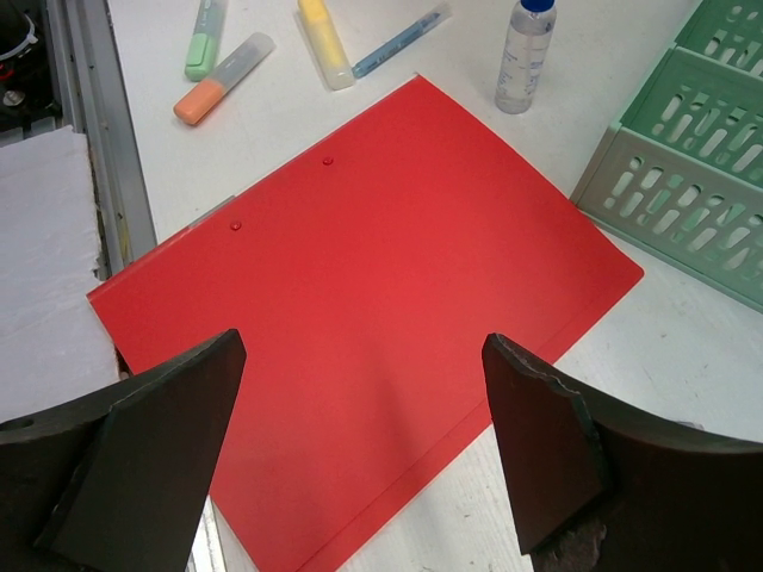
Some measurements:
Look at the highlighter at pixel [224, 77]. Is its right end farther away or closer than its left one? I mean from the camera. Farther away.
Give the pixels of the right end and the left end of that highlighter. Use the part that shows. [268, 36] and [180, 118]
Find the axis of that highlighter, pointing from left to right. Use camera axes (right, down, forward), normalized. [0.43, -0.76, 0.48]
